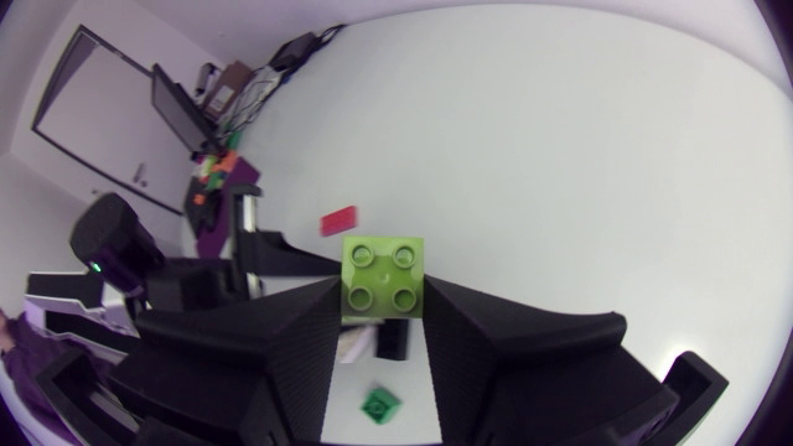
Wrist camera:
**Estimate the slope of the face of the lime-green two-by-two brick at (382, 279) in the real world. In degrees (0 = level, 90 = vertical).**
35 degrees

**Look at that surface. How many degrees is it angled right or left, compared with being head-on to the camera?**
left by 3 degrees

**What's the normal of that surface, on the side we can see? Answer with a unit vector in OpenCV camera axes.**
(0.00, -0.16, -0.99)

